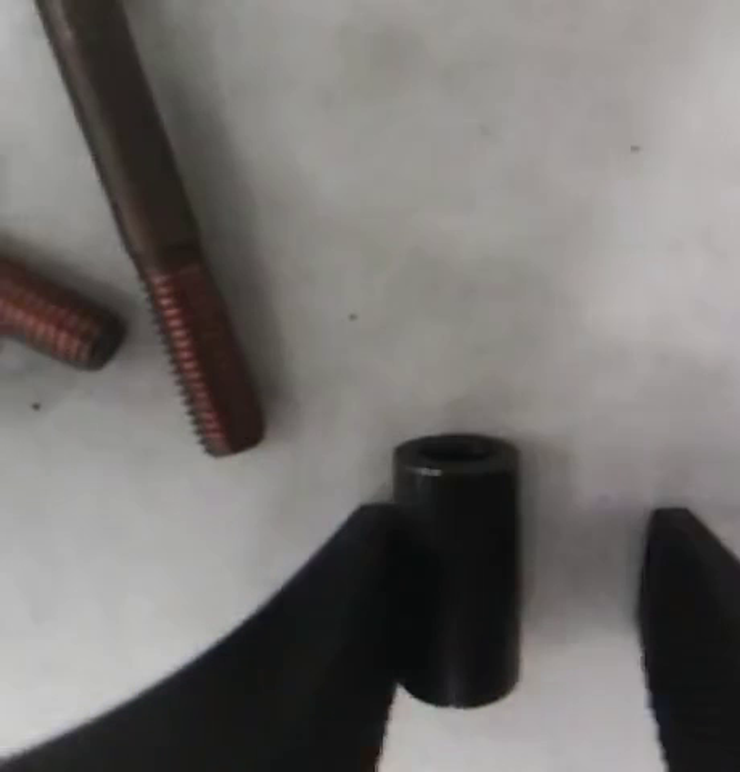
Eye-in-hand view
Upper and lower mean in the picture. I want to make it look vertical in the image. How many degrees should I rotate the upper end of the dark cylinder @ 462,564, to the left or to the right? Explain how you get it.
Ends: upper 460,434; lower 464,707
Result: Turn it right by 1 degree
